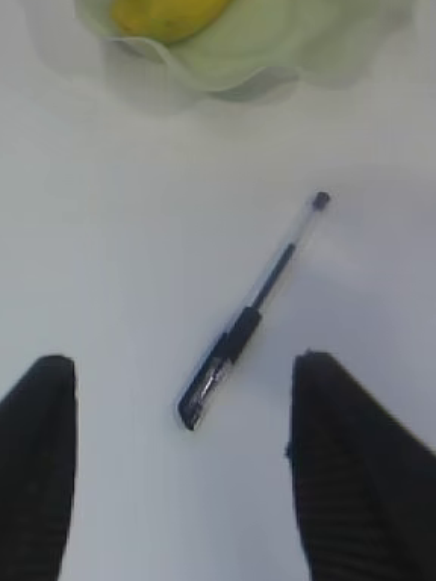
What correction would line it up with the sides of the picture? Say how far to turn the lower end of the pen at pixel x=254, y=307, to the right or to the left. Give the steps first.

Ends: lower x=181, y=424; upper x=326, y=193
Result: Turn it 32° to the right.

